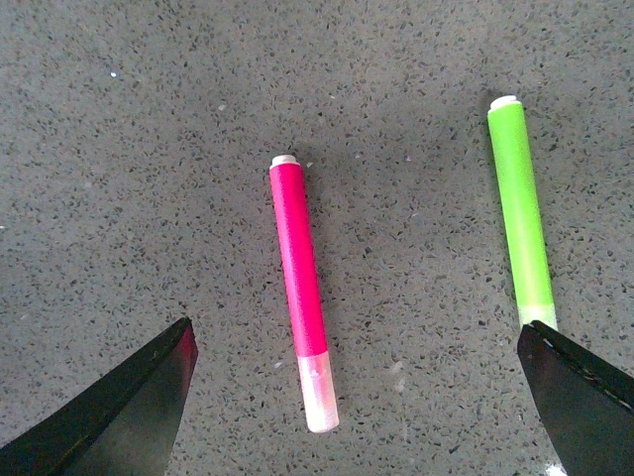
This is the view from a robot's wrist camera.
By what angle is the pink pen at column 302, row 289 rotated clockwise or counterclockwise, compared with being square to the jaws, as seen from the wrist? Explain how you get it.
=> Ends: upper column 282, row 155; lower column 323, row 431
Axis, lower to upper (right, down, forward): (-0.15, -0.98, 0.09)
Fingers: (0.01, -0.49, 0.87)
Result: CCW by 12 degrees
